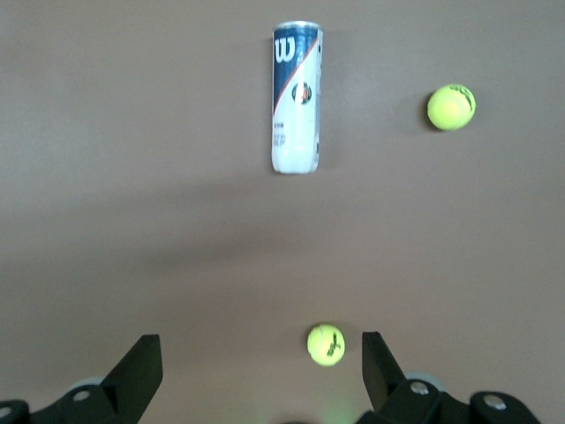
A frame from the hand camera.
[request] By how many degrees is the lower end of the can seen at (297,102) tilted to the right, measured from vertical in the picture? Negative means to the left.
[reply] -1
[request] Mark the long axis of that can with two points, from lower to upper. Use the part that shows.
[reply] (296,173) and (297,21)
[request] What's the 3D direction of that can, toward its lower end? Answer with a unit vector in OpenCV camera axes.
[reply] x=0.00, y=0.96, z=0.28
